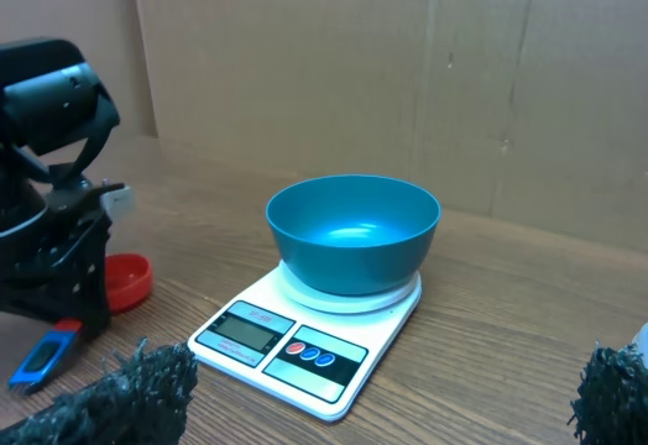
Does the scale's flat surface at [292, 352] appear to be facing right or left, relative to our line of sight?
left
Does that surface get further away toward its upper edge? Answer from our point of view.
yes
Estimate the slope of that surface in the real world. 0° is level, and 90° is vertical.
7°
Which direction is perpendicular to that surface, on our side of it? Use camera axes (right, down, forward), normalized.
(-0.08, -0.85, -0.52)
